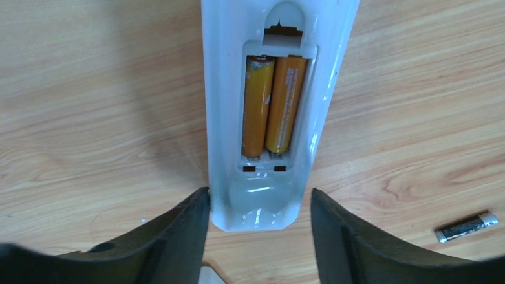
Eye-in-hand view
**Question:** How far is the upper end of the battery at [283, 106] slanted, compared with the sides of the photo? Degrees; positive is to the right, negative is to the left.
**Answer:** 10

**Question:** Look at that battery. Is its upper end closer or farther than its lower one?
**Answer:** Closer

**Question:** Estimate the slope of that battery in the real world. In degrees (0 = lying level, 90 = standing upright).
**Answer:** 1 degree

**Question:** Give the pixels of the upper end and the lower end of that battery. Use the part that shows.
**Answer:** [292, 55] and [275, 153]

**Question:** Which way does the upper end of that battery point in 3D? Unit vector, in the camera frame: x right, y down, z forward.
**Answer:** x=0.09, y=-0.79, z=-0.61

